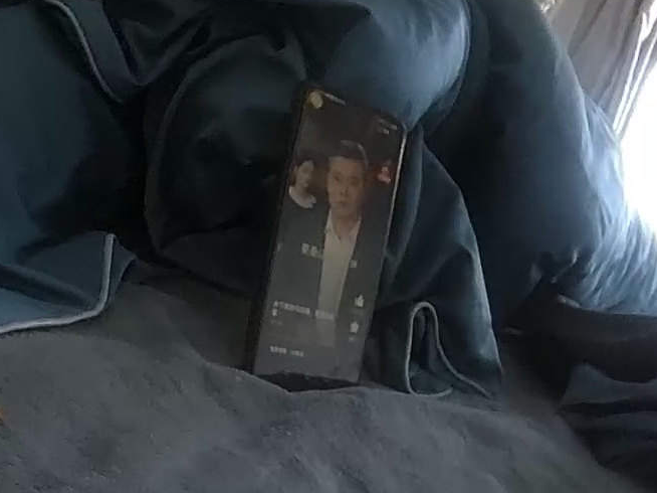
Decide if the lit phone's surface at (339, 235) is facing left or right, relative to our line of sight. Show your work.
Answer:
Normal (right, down, forward): [0.65, -0.01, -0.76]
Result: Right.
